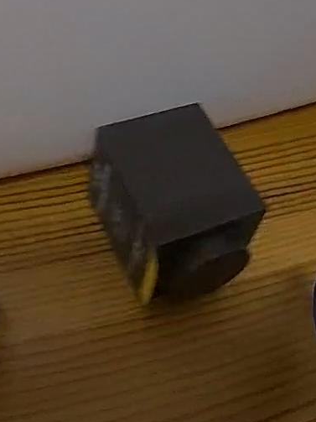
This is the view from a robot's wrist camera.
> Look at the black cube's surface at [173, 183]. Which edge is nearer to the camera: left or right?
left
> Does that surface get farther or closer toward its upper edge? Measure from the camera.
farther
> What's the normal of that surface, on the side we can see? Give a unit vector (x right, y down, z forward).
x=0.13, y=-0.56, z=-0.82
